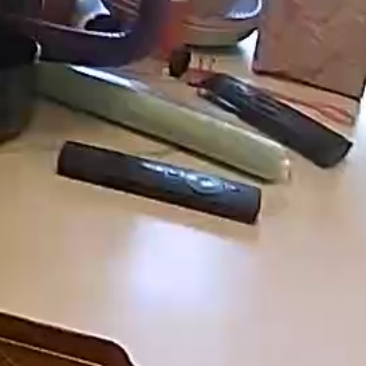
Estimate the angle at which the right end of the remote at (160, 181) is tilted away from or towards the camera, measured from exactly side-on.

Towards the camera by 4 degrees.

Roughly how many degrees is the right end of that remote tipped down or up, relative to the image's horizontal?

Down by 15 degrees.

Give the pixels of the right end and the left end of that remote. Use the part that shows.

(260, 208) and (60, 155)

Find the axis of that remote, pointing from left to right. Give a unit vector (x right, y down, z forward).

(0.97, 0.24, -0.04)

